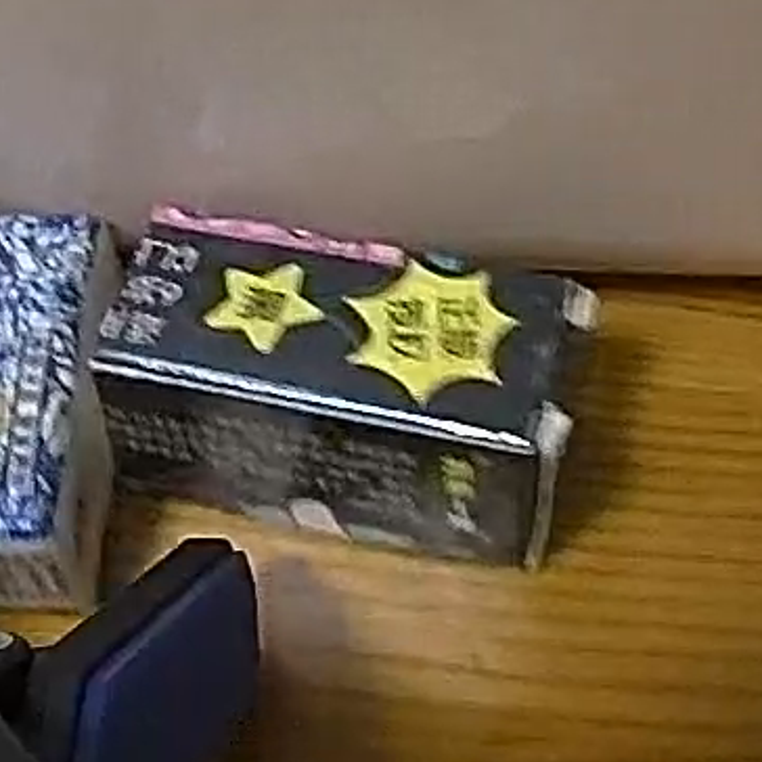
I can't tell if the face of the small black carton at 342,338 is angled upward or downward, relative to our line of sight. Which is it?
Upward
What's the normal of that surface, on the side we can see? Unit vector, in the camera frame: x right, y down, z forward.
[-0.06, -0.60, -0.80]
